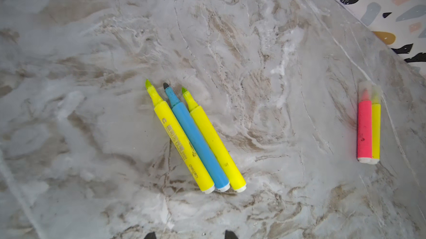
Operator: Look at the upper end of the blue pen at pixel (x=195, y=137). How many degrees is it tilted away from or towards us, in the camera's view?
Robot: 0°
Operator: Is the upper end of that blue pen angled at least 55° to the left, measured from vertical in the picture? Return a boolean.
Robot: False
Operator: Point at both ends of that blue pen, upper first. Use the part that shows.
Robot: (x=163, y=83) and (x=226, y=190)
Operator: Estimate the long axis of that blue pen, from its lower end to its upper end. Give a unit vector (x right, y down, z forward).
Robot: (-0.53, -0.85, 0.04)
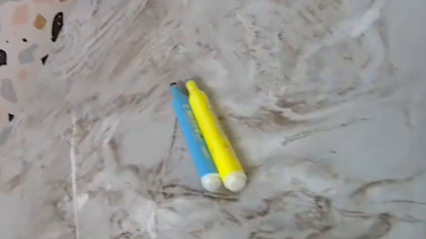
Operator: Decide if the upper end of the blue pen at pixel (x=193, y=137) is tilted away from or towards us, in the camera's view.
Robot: Away
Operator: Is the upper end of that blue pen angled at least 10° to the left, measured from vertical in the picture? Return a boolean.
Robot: True
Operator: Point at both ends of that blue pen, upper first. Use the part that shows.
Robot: (x=172, y=83) and (x=215, y=193)
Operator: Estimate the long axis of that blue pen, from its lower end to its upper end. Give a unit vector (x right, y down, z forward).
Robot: (-0.28, -0.62, 0.73)
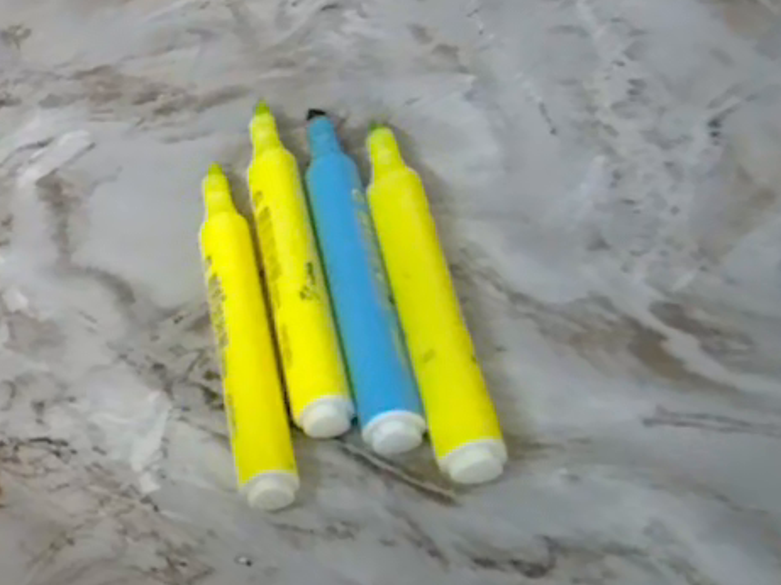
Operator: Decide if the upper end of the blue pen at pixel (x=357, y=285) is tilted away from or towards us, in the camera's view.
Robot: Away
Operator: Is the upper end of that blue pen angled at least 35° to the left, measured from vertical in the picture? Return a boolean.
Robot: False
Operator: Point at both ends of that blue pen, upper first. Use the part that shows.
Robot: (x=314, y=117) and (x=401, y=454)
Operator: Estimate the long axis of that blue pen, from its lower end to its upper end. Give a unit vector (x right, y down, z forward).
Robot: (-0.22, -0.78, 0.58)
